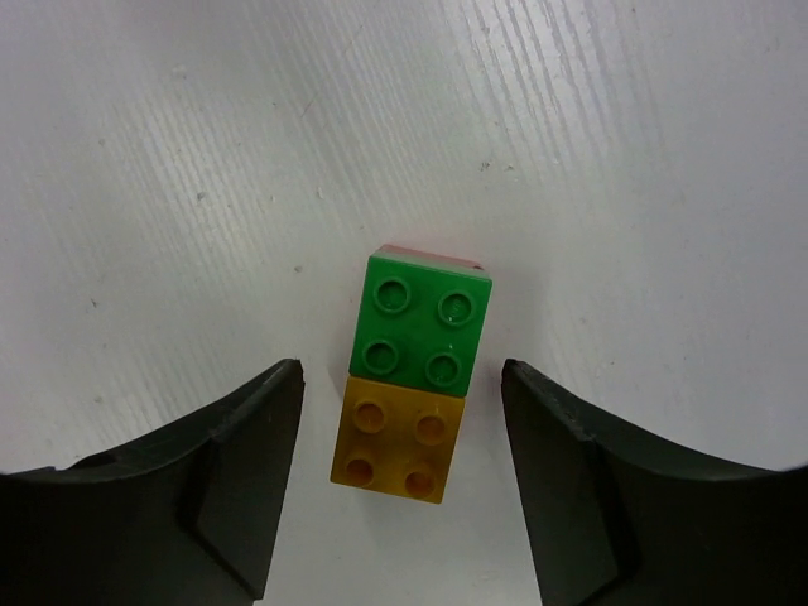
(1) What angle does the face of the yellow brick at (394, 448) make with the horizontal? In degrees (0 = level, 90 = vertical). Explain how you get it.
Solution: Normal (right, down, forward): (-0.10, 0.28, -0.95)
Up: (-0.06, 0.19, -0.98)
Result: 6 degrees
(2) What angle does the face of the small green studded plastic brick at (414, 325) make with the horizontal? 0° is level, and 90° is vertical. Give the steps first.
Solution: Normal (right, down, forward): (-0.01, 0.11, -0.99)
Up: (-0.06, 0.19, -0.98)
Result: 5 degrees
